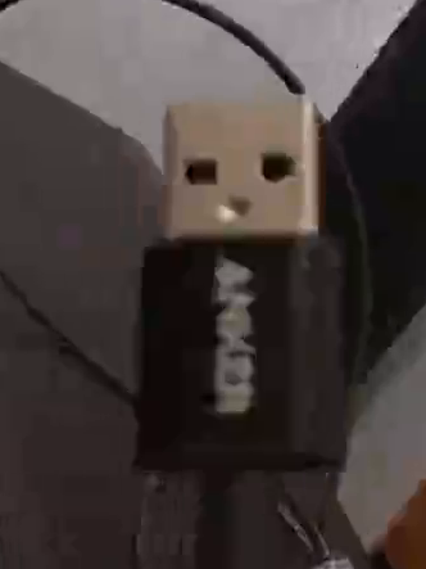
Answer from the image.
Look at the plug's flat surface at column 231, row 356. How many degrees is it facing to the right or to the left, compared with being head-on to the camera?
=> 11 deg left
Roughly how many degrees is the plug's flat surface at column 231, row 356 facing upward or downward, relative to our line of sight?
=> 15 deg up
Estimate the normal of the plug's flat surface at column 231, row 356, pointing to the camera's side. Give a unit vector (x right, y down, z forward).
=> x=-0.20, y=-0.31, z=-0.93
